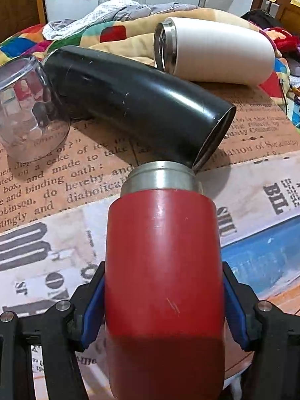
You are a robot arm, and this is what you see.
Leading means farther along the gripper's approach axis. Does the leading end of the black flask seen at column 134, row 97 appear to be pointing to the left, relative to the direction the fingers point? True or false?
True
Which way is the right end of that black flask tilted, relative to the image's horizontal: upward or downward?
Downward
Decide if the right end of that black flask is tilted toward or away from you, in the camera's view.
Toward me
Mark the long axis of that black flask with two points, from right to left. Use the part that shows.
column 218, row 146 and column 45, row 62
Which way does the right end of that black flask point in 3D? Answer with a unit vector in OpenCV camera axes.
x=0.77, y=0.59, z=-0.26
